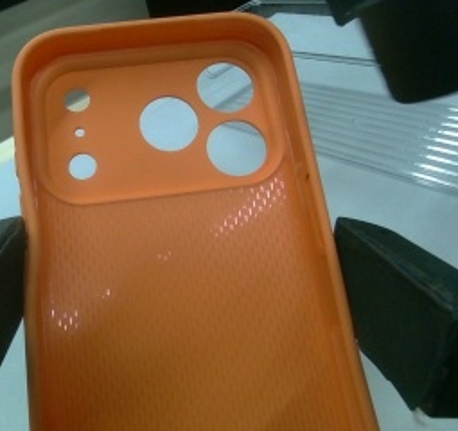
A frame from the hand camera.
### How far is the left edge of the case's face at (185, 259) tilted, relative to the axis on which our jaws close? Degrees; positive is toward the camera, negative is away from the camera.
-1

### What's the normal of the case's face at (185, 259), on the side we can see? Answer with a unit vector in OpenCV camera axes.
[0.20, -0.23, -0.95]

